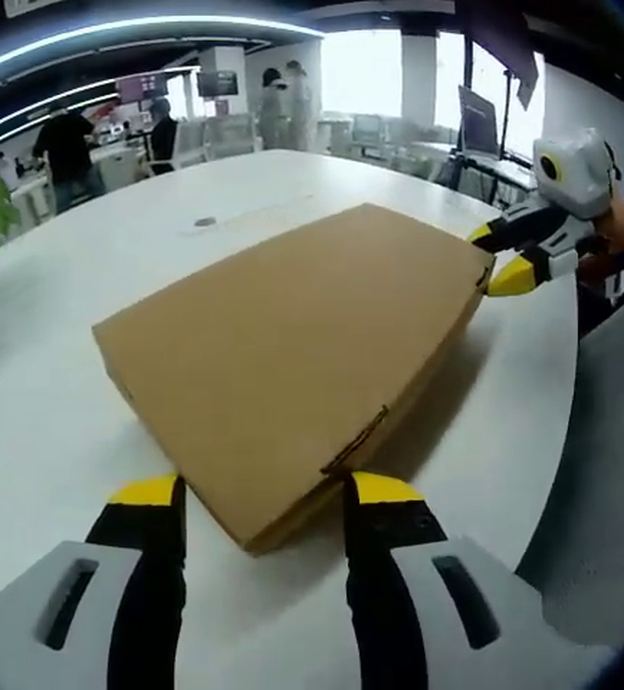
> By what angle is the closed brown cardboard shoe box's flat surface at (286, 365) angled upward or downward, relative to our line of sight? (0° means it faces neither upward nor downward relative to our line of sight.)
40 degrees up.
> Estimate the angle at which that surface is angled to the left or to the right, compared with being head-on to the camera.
1 degree right.
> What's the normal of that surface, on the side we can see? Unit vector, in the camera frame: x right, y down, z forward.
(0.07, -0.69, -0.72)
